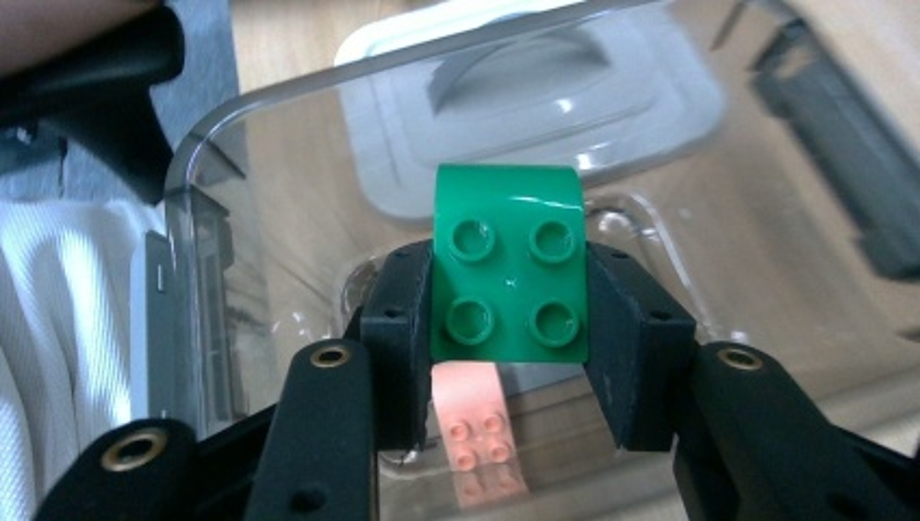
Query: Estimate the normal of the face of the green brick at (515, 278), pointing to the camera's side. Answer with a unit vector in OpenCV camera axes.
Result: x=-0.02, y=-0.08, z=-1.00
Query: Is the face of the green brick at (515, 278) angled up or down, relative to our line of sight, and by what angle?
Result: Up by 2 degrees.
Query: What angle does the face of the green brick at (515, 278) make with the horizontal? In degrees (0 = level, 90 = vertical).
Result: 16 degrees.
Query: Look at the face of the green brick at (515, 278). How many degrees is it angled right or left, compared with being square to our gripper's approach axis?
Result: Left by 2 degrees.
